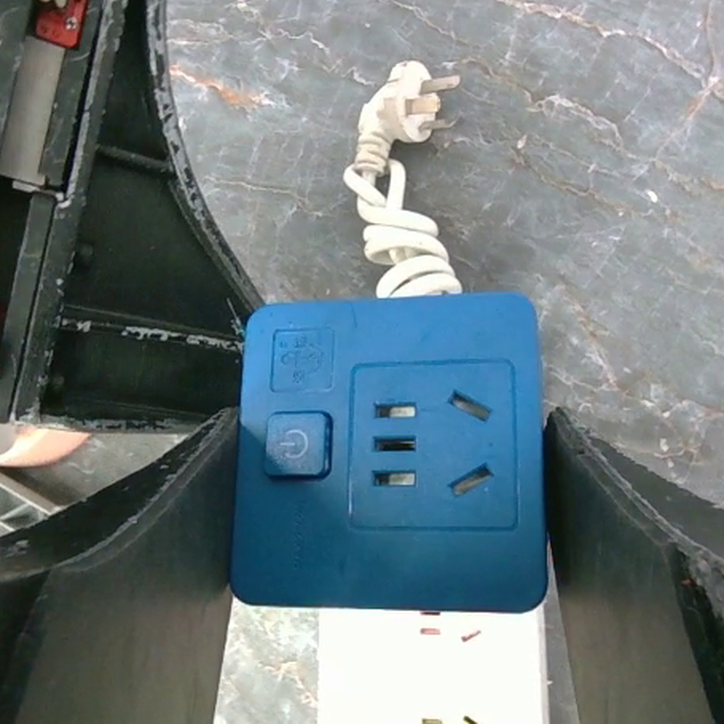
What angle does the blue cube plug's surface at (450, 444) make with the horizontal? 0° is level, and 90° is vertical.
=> 8°
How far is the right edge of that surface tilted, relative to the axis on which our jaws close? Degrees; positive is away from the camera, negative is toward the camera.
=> -8
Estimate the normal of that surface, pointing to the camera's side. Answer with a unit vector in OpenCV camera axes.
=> [-0.20, -0.19, -0.96]
